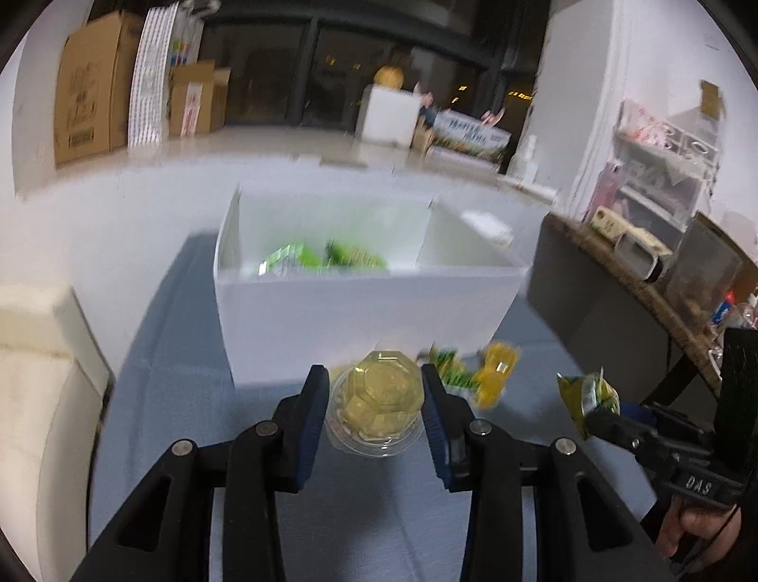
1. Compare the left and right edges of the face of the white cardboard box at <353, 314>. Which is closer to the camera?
left
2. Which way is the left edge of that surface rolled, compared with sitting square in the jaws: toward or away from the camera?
toward
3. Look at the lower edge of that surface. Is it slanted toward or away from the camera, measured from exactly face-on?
away
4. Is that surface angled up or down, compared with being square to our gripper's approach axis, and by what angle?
26 degrees down
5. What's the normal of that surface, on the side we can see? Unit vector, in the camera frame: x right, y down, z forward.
[0.33, 0.61, -0.72]
